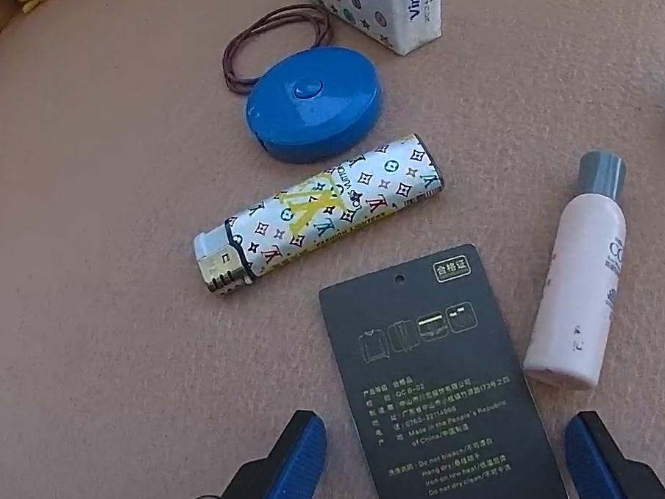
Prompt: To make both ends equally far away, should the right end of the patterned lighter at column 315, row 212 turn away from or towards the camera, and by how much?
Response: turn it 5 degrees away from the camera

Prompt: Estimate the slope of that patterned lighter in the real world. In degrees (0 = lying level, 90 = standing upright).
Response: 1 degree

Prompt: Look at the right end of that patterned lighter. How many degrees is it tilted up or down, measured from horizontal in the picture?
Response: 26 degrees up

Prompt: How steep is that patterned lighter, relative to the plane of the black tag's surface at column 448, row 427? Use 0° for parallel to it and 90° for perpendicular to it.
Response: 0 degrees

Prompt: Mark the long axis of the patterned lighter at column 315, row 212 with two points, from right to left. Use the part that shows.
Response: column 434, row 158 and column 200, row 273

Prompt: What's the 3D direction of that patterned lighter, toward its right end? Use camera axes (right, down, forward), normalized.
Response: (0.90, -0.43, -0.07)

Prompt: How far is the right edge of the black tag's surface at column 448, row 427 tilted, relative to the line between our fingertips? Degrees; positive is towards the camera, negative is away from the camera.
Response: 2

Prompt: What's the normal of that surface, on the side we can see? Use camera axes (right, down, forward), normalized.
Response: (-0.26, -0.40, -0.88)

